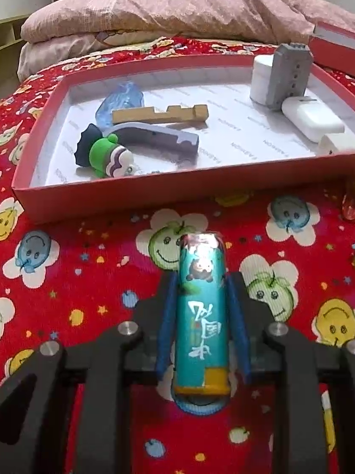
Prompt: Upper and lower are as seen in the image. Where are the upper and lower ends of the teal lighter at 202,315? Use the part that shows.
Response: 201,233 and 202,395

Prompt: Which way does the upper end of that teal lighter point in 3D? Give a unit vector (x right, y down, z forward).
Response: [0.05, -0.87, 0.50]

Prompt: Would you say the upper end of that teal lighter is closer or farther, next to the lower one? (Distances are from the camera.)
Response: Farther

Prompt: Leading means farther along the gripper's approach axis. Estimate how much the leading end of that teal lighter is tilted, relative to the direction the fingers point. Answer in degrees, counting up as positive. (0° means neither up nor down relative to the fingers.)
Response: 40

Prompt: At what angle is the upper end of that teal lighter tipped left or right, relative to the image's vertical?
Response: 0°

